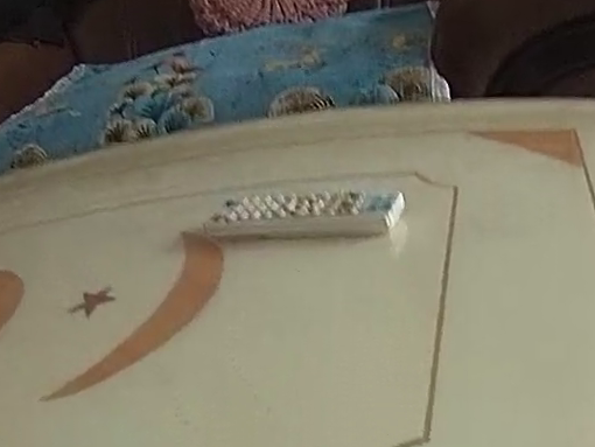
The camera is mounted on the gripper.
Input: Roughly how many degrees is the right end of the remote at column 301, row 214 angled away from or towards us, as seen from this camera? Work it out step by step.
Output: Ends: right column 403, row 213; left column 199, row 220
Axis, left to right (right, down, forward): x=0.93, y=-0.02, z=-0.38
Result: 22° towards
